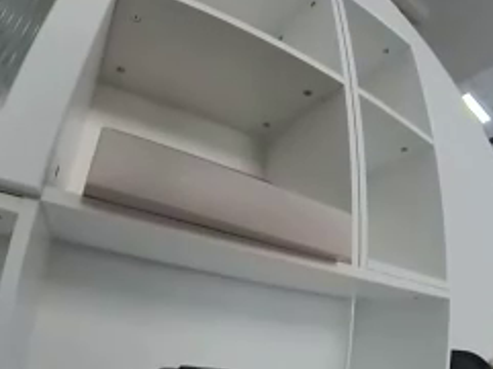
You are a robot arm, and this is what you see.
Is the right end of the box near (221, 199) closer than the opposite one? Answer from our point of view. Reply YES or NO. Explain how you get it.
Ends: right (354, 242); left (91, 160)
Axis, left to right (right, down, forward): x=0.84, y=0.29, z=0.46
Result: NO

